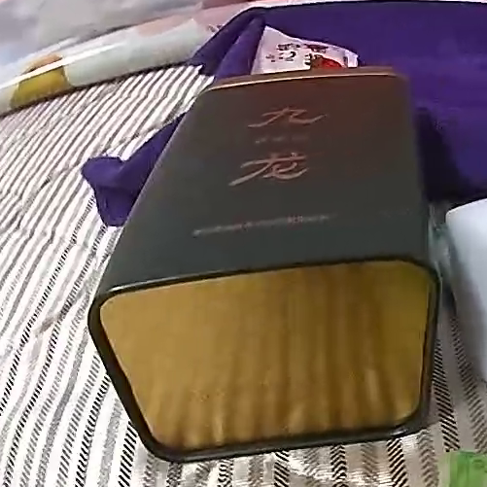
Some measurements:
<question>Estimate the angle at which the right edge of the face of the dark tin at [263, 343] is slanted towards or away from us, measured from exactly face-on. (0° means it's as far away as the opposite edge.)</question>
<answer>4 degrees towards us</answer>
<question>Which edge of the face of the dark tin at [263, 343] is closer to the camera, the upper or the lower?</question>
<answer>the upper edge</answer>
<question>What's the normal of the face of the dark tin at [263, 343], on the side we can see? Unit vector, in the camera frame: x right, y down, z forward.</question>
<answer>[-0.11, 0.58, -0.81]</answer>
